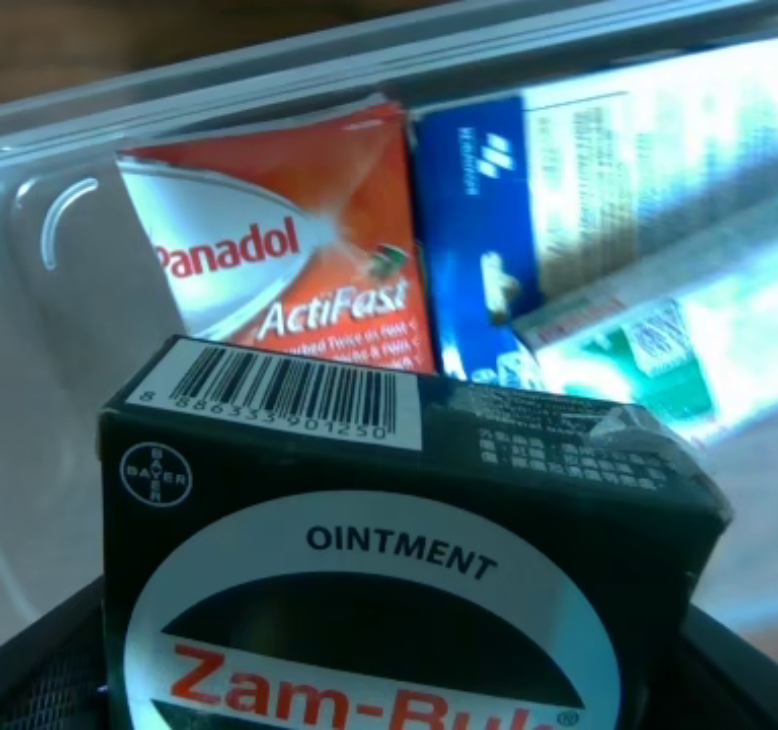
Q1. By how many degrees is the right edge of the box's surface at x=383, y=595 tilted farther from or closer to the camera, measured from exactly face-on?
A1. Closer by 4 degrees.

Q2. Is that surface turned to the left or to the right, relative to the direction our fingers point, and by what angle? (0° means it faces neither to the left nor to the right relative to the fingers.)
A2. Left by 5 degrees.

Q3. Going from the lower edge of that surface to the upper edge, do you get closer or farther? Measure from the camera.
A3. Closer.

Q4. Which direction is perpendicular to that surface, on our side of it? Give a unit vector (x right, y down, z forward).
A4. [-0.04, 0.33, -0.94]

